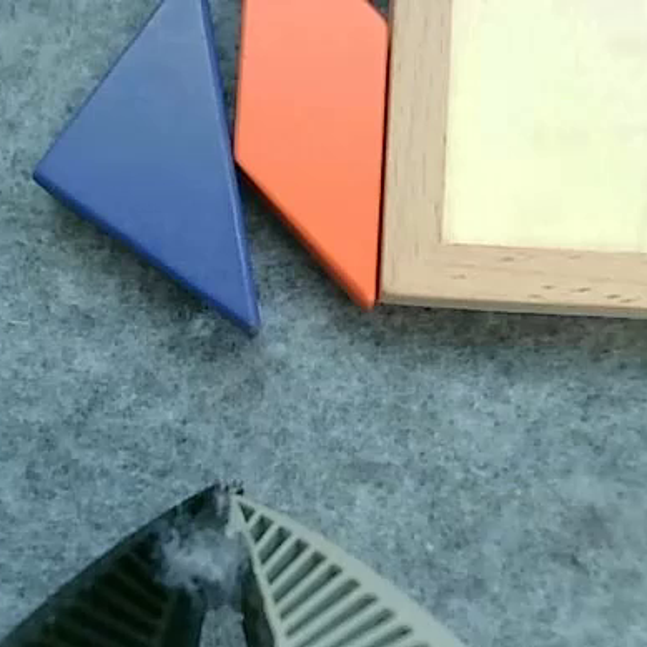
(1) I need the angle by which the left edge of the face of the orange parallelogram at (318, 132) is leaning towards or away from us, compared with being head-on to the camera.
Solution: 3 degrees towards
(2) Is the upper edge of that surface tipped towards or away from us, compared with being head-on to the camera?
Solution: away
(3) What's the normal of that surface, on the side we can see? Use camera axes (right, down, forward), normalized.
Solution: [0.06, -0.17, -0.98]
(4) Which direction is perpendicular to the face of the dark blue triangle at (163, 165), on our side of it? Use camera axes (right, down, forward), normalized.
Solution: [0.06, -0.19, -0.98]
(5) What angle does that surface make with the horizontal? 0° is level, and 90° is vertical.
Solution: 2 degrees
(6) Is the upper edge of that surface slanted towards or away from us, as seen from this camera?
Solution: away
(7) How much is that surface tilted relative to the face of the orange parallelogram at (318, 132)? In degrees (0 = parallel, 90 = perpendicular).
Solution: 1 degree
